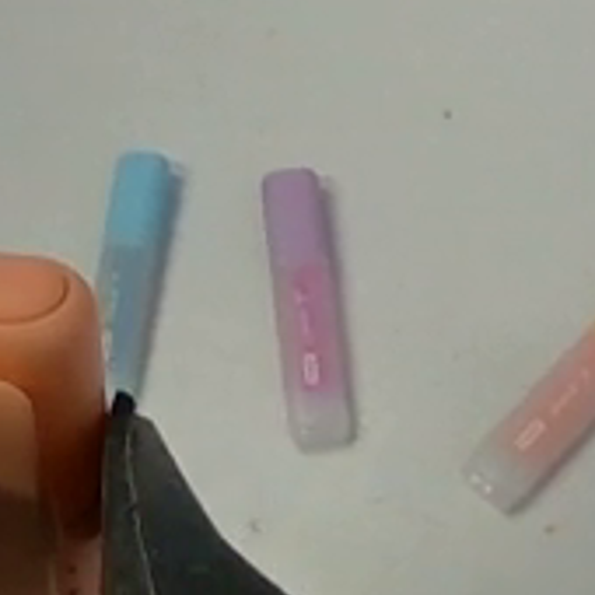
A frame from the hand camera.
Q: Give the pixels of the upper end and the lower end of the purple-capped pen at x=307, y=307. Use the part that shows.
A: x=289, y=169 and x=326, y=447
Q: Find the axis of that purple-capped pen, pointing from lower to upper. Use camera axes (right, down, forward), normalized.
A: [-0.12, -0.92, 0.37]
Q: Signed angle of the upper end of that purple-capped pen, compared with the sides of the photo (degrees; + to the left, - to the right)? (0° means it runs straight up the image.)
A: 8
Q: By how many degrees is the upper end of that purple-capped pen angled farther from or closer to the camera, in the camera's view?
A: 21° farther from the camera
